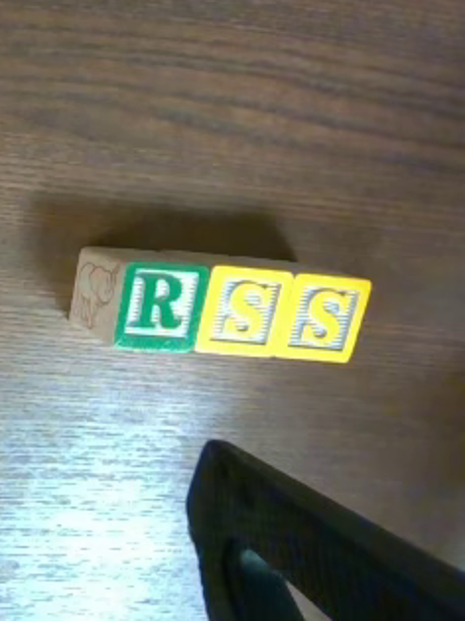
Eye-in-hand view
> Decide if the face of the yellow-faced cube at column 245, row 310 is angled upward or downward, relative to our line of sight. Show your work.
Normal (right, down, forward): [0.62, 0.25, -0.74]
Result: Down
